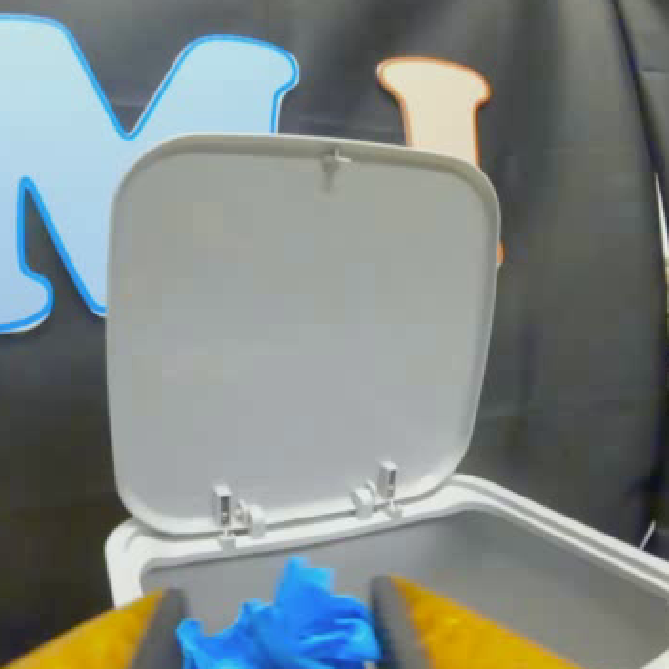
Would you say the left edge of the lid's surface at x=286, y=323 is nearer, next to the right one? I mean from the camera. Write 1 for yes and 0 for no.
1

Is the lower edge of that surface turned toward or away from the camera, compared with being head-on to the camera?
Away

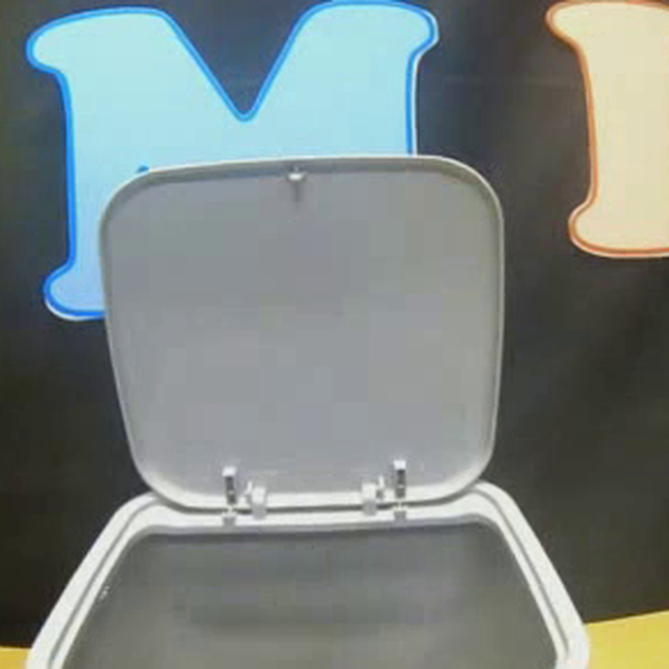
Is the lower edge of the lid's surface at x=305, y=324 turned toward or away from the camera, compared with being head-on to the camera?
Away

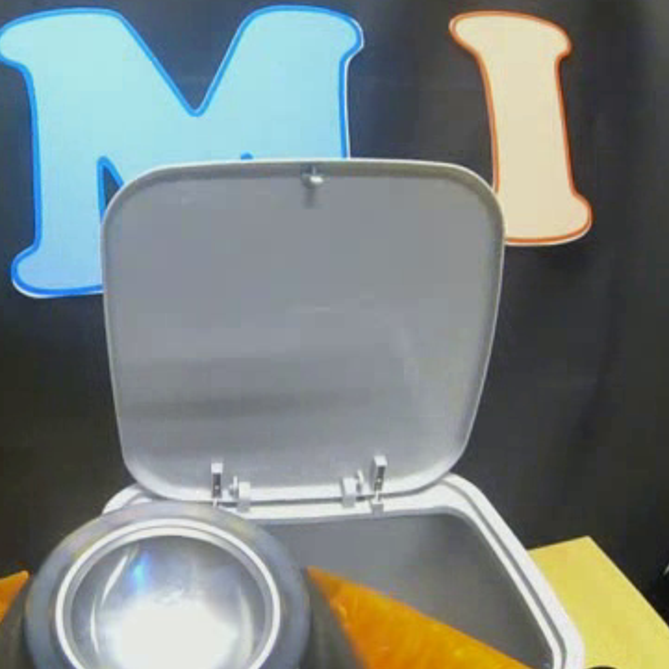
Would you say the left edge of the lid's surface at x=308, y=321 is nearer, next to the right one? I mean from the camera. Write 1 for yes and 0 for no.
1

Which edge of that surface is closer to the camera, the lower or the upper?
Upper

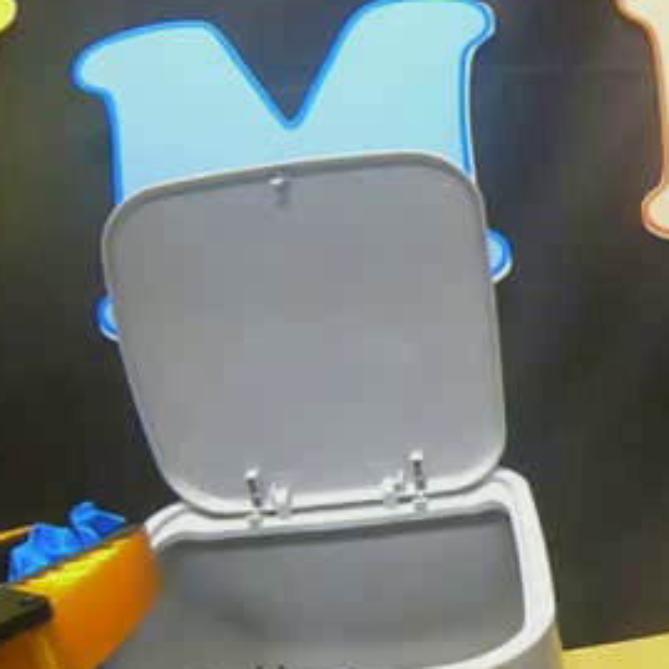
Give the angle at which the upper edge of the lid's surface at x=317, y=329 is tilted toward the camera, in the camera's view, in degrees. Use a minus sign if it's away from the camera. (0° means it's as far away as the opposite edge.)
15

